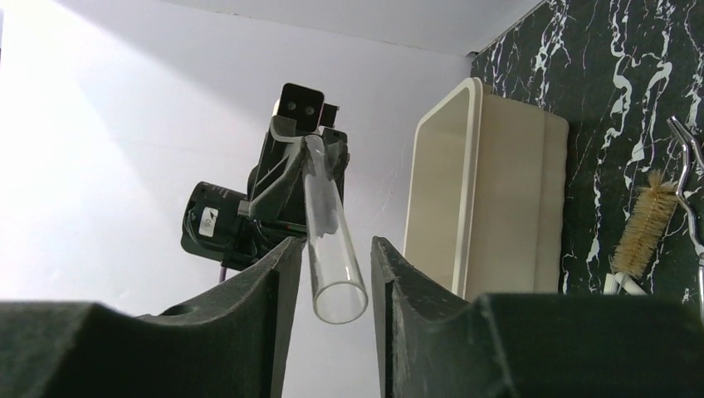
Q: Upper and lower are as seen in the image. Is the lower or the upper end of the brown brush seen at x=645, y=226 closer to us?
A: upper
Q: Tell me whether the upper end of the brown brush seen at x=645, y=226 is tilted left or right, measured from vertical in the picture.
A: right
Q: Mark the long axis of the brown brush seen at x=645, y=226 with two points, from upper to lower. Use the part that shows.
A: x=670, y=173 and x=622, y=276
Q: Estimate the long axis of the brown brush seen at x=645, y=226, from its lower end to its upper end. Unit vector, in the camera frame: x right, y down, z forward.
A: x=0.19, y=-0.94, z=-0.27
